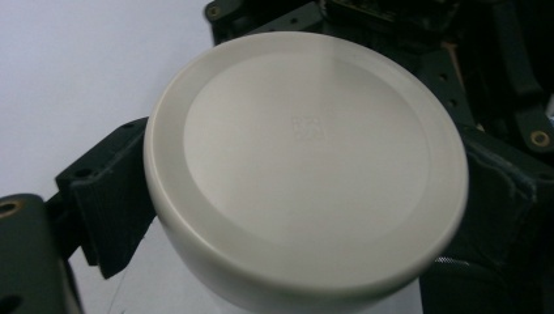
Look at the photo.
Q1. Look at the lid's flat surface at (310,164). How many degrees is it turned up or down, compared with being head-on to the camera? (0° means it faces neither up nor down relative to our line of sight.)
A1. up by 29°

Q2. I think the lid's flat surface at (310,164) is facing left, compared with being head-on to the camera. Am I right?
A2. no

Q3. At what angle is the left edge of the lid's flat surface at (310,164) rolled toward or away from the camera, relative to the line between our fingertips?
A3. toward by 5°

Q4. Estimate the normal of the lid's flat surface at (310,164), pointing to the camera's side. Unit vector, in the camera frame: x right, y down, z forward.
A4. (0.08, -0.50, -0.86)

